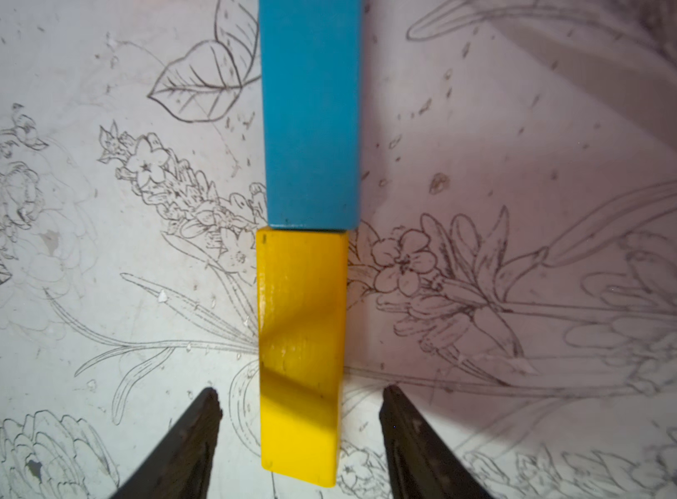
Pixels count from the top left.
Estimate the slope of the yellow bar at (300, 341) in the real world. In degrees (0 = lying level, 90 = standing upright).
1°.
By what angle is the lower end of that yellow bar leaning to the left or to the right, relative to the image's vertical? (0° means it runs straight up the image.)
2° left.
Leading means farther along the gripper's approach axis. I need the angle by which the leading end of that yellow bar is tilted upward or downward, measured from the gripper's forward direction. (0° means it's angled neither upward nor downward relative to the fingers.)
74° up.
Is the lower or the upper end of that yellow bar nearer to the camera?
Upper.
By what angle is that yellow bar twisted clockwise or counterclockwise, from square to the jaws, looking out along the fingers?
2° CW.
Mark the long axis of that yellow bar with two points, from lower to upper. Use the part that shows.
(295, 485) and (304, 228)
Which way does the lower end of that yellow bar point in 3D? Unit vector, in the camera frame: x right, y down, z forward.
[-0.06, 0.98, 0.19]
